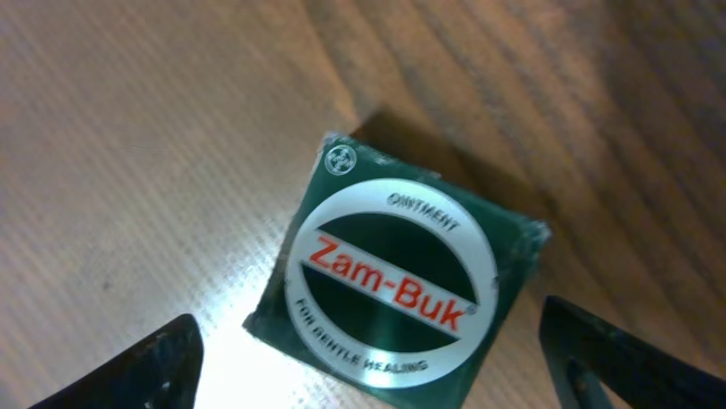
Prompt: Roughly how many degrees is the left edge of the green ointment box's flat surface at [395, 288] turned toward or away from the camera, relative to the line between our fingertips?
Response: away from the camera by 7°

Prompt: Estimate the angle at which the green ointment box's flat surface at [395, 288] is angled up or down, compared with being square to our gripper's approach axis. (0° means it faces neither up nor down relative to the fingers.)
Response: up by 22°

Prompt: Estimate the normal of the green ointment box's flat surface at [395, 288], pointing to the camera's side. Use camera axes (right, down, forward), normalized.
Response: x=-0.13, y=0.05, z=-0.99

